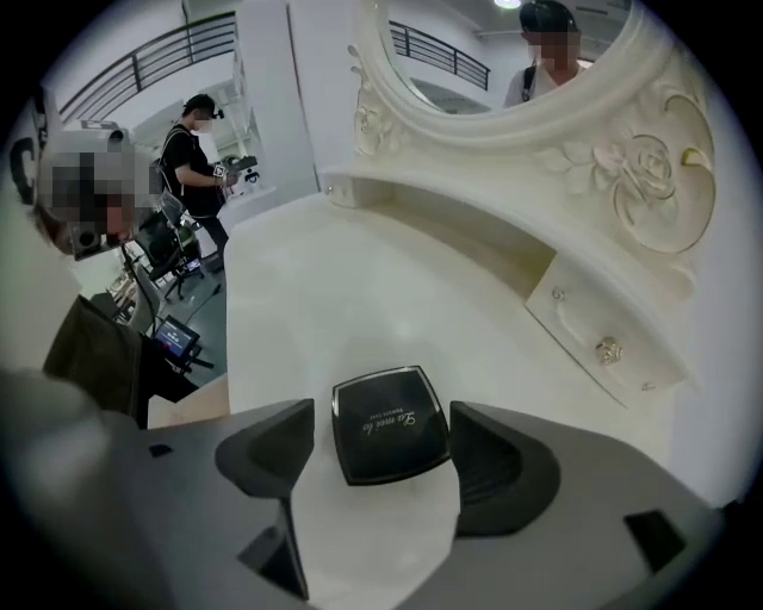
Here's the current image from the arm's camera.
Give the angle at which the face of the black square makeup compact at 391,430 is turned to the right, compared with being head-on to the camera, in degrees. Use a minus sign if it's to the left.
0
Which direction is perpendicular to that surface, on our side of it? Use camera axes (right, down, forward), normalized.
[-0.06, -0.66, -0.75]
